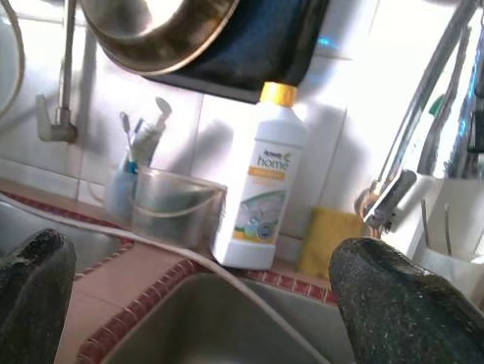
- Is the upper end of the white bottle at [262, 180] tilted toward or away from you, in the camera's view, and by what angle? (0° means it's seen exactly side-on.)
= Toward by 6 deg.
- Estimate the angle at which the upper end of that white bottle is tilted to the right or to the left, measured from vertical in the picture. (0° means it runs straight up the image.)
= Right by 13 deg.
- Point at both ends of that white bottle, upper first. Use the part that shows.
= [283, 84] and [242, 270]
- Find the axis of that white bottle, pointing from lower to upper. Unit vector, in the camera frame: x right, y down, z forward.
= [0.20, -0.98, -0.11]
